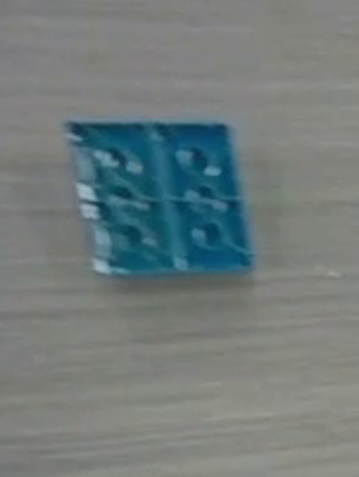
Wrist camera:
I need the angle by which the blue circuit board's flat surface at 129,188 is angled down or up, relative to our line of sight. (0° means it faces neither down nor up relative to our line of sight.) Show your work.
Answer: Normal (right, down, forward): x=-0.02, y=0.03, z=-1.00
Result: 0°
